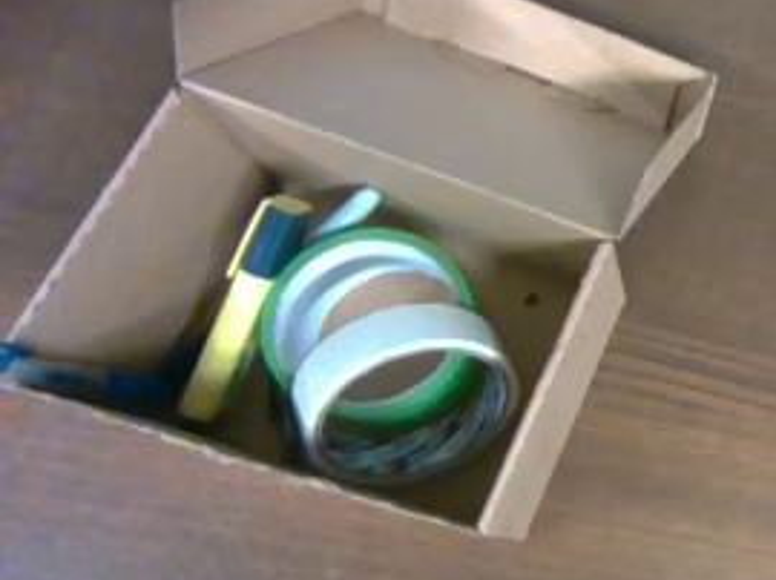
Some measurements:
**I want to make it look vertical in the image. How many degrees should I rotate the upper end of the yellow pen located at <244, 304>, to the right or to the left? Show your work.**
Ends: upper <287, 195>; lower <198, 418>
Result: Turn it 22° left.

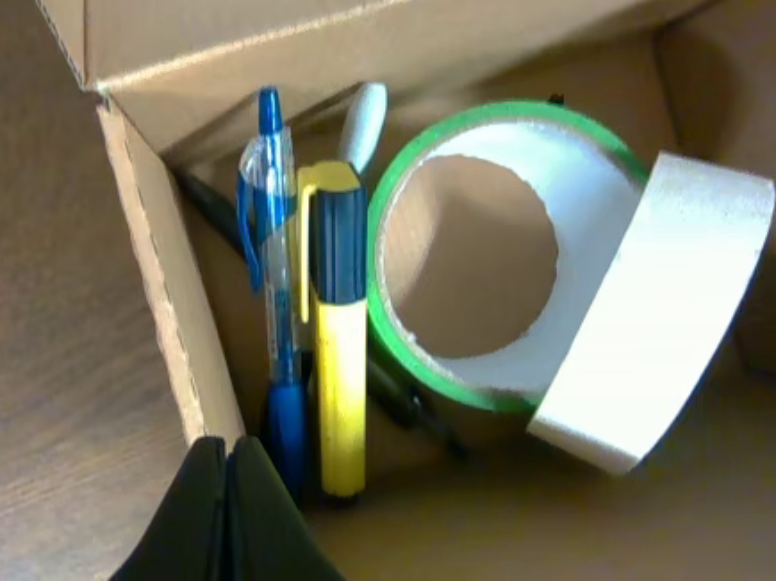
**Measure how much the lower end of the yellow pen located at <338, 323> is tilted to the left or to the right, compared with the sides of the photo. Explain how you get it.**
Ends: lower <345, 496>; upper <330, 161>
Result: 2° right.

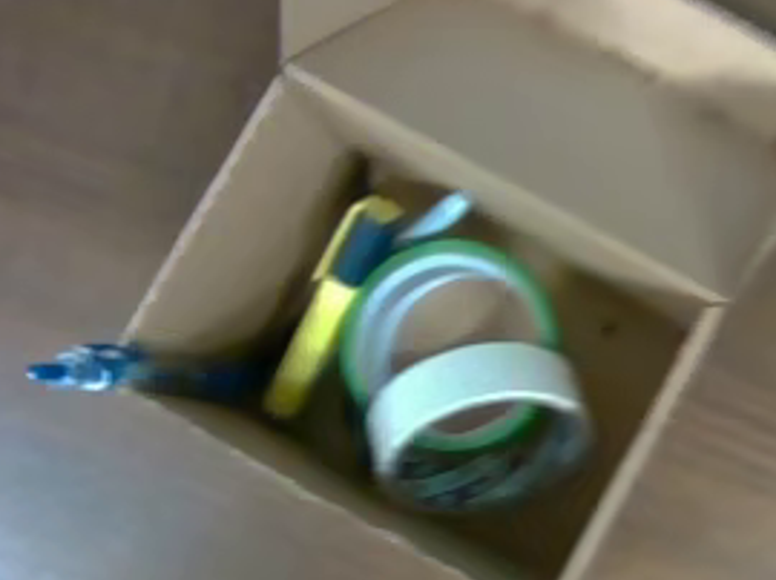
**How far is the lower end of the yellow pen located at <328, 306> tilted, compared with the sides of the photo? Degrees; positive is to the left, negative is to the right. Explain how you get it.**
Ends: lower <275, 416>; upper <380, 197>
Result: 26

